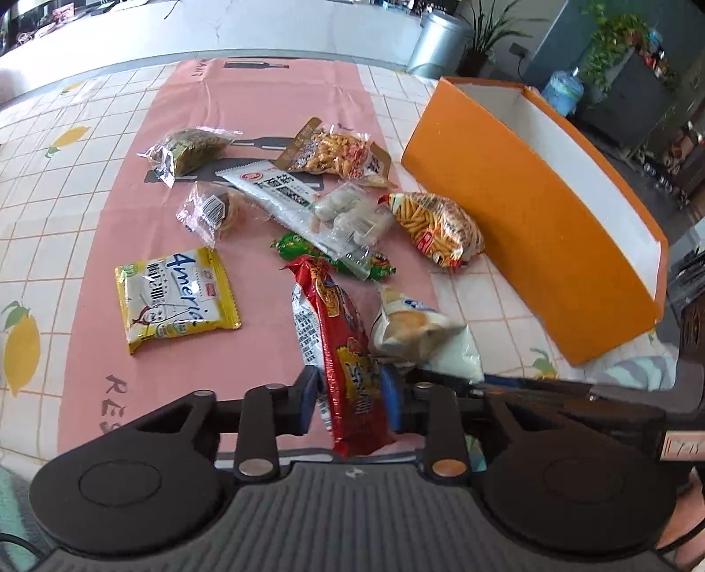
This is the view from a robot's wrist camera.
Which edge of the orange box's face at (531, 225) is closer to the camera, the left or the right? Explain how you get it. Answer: Normal (right, down, forward): x=-0.77, y=0.43, z=-0.48
Result: Right.
